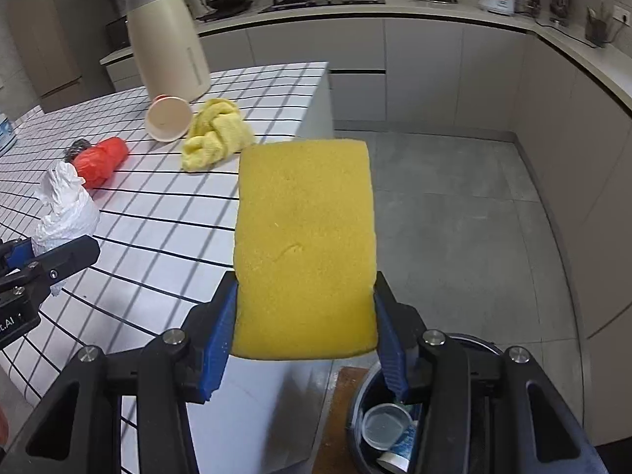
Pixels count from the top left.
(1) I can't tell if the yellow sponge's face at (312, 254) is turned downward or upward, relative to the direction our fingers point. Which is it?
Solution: upward
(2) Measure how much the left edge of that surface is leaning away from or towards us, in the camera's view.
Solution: 5° away from us
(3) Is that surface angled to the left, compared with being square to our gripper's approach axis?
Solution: yes
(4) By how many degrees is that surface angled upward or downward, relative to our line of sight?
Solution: 17° upward
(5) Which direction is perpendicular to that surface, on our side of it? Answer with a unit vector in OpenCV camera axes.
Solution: (-0.07, -0.35, -0.93)
